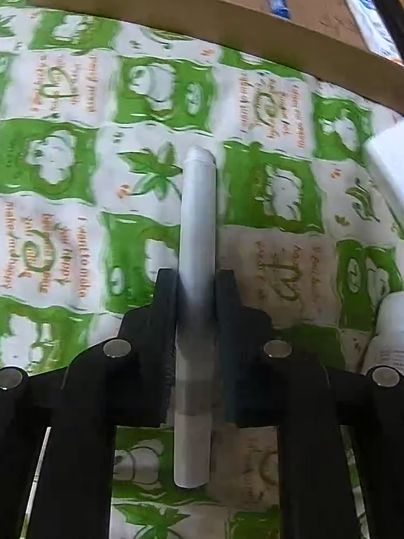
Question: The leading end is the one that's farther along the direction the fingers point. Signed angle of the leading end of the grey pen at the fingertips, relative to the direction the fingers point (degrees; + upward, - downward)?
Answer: 51

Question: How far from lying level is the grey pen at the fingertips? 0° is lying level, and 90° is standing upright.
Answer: 1 degree

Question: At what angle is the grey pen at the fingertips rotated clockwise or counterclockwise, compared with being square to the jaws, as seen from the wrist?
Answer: 2 degrees CW

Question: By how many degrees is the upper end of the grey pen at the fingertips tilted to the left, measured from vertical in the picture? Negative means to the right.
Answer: -2

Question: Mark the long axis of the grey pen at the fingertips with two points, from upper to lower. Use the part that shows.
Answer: (201, 146) and (190, 488)

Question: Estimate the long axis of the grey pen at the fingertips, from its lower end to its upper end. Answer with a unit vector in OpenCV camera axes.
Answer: x=0.02, y=-0.98, z=0.19

